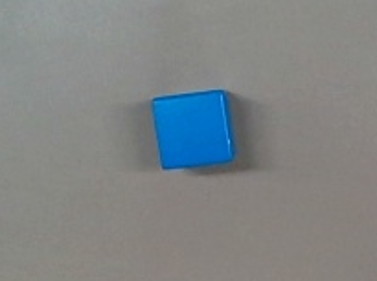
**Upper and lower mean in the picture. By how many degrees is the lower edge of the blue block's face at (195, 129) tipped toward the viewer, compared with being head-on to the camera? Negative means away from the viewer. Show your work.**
Normal (right, down, forward): x=-0.13, y=0.07, z=-0.99
Result: -3

